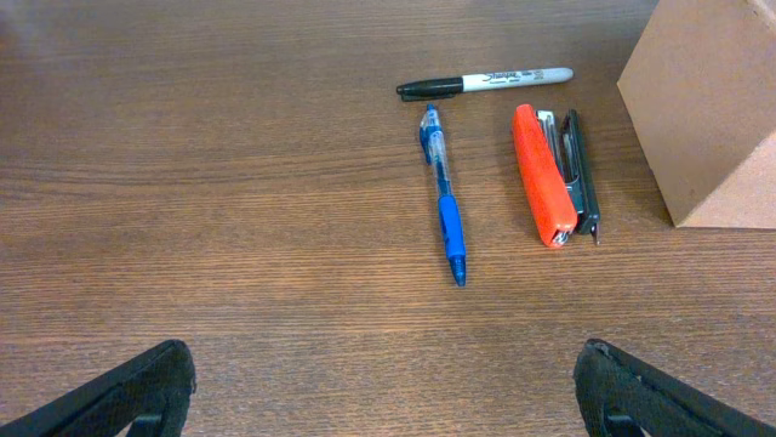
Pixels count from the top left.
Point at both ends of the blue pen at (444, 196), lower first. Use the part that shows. (464, 285) and (425, 105)
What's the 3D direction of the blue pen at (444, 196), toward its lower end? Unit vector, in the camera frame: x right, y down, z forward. [0.08, 0.80, -0.59]
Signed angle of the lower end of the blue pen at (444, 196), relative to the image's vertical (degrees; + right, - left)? 12
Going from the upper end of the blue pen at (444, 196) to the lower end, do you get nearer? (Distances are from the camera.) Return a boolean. True
